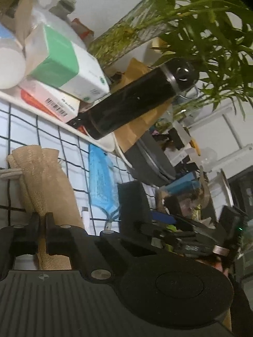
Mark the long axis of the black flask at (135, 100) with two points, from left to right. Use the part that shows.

(75, 136) and (193, 66)

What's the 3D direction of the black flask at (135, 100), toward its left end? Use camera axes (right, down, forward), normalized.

(-0.88, 0.39, 0.27)

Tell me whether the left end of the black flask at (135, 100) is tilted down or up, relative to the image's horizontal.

Down.

